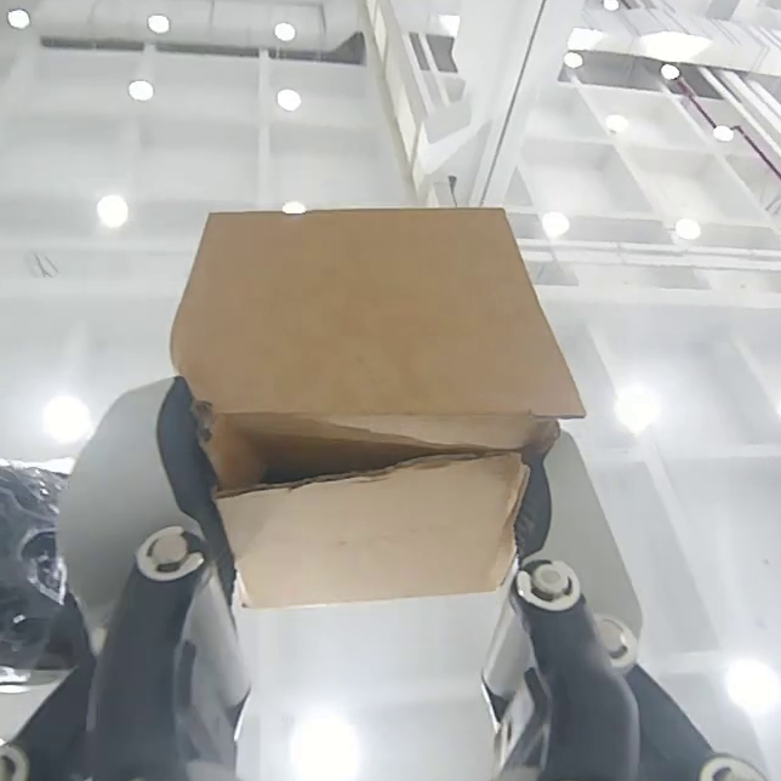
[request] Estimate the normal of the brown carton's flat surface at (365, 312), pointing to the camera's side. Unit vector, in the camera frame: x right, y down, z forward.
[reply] [0.06, -0.71, -0.70]
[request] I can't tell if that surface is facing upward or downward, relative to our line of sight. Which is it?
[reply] upward
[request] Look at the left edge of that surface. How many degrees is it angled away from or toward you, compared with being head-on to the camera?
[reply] 3 degrees toward me
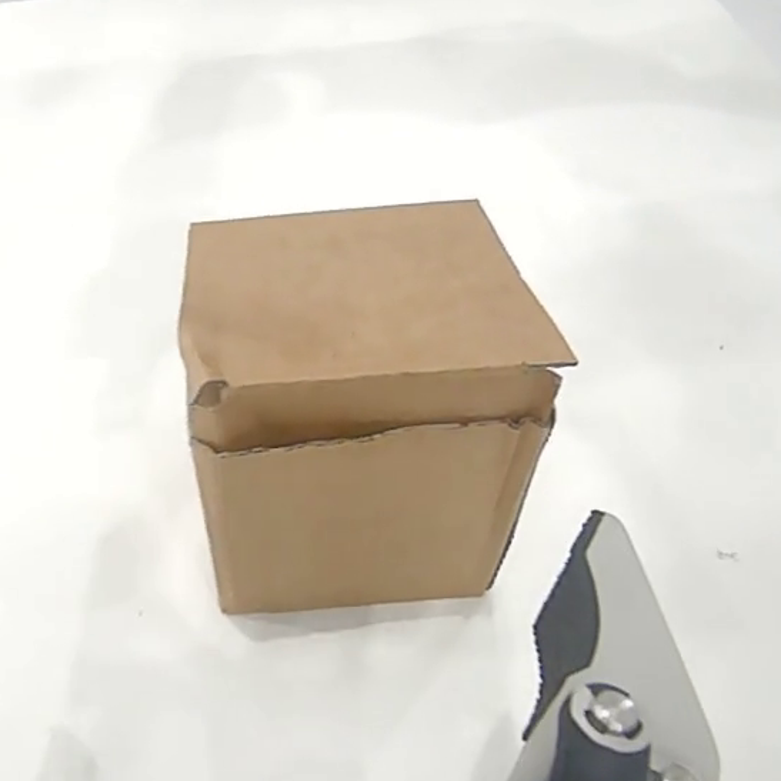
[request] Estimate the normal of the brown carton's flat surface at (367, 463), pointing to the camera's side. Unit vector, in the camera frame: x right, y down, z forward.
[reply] [0.20, 0.67, -0.72]
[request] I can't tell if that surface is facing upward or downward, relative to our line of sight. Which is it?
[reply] downward
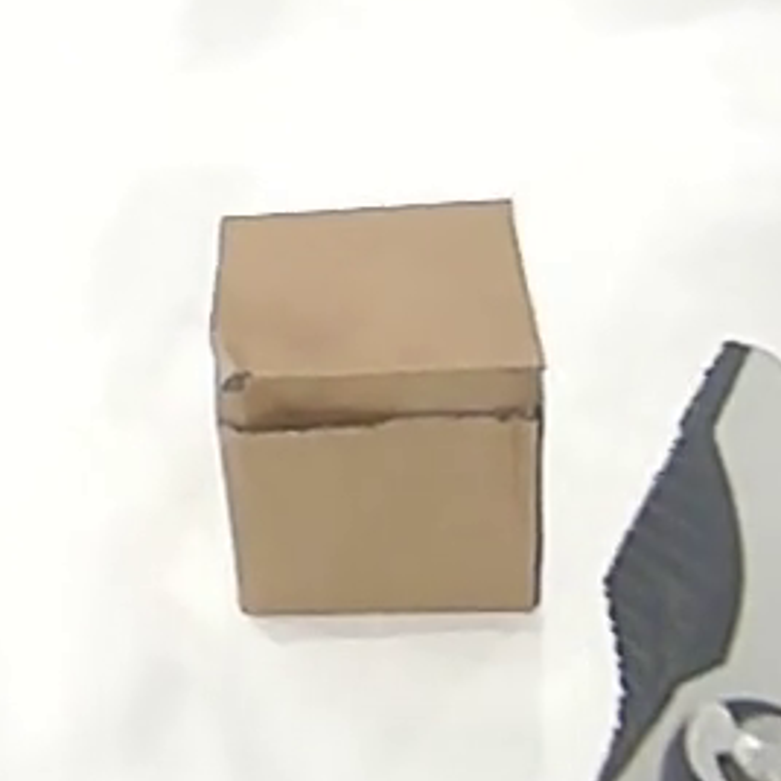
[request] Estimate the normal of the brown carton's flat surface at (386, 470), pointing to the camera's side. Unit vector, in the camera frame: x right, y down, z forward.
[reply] [0.04, 0.69, -0.73]
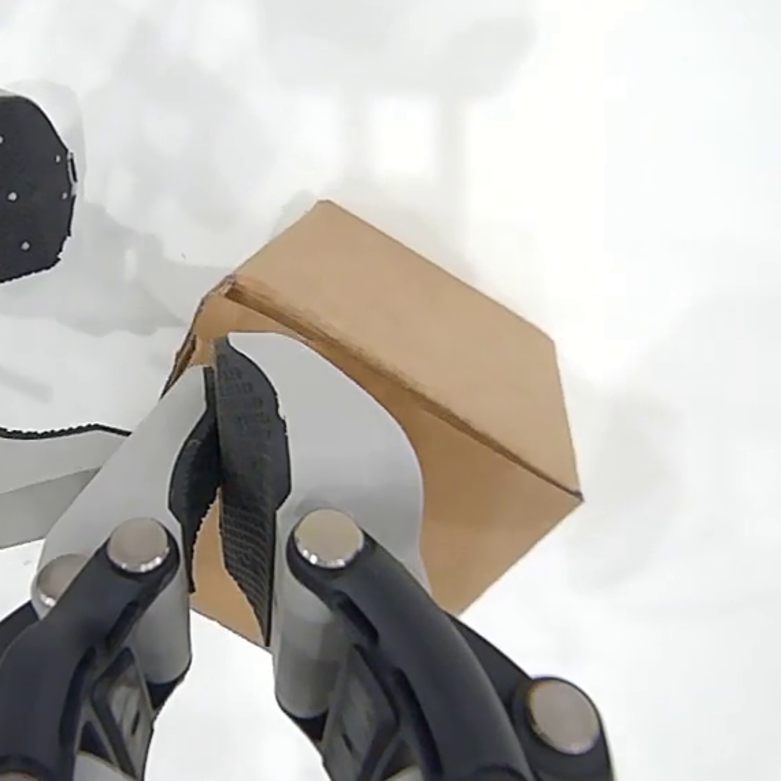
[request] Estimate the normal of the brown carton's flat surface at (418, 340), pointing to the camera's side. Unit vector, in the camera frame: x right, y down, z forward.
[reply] [0.53, -0.73, -0.44]
